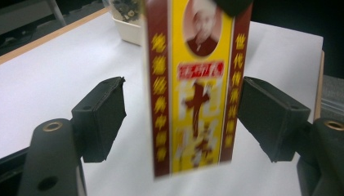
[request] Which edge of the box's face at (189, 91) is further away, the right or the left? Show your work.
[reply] Normal (right, down, forward): x=0.26, y=0.30, z=-0.92
Result: The right edge.
